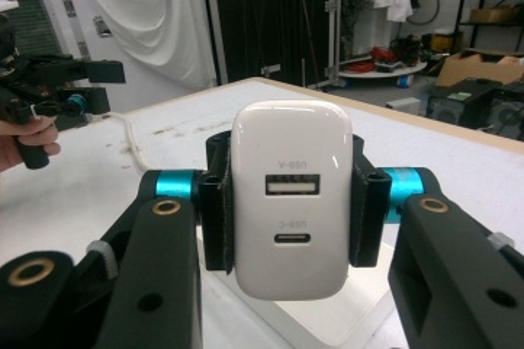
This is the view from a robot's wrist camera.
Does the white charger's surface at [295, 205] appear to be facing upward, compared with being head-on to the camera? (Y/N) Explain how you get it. Normal (right, down, forward): [-0.01, 0.08, -1.00]
Result: N
